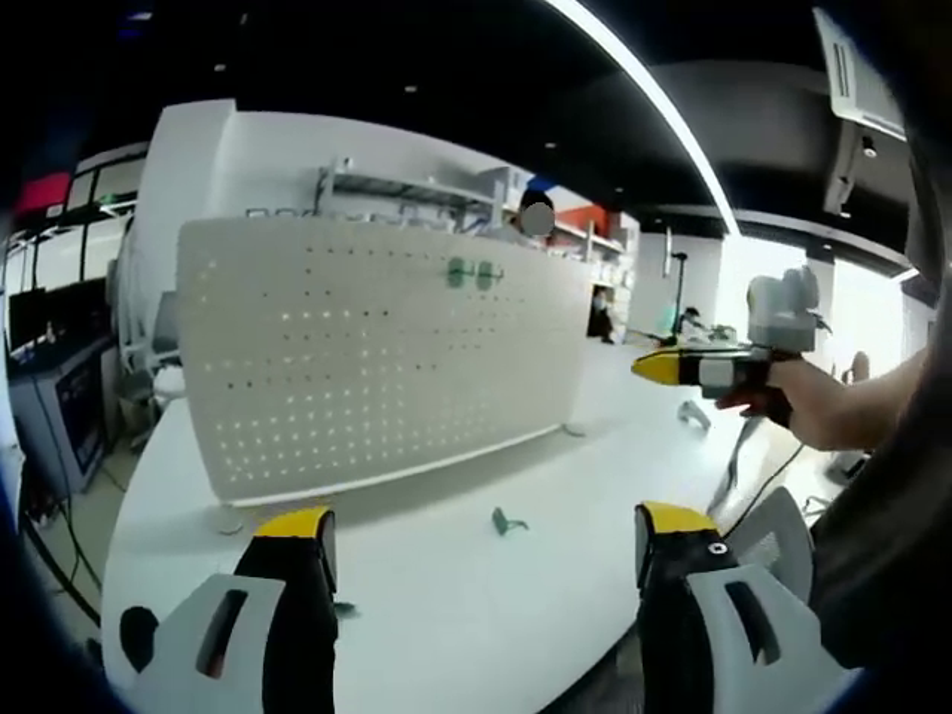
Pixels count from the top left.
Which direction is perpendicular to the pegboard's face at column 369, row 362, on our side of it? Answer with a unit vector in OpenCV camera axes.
[0.59, 0.25, -0.77]

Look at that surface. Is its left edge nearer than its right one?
Yes

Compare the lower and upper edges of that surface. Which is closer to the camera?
Upper

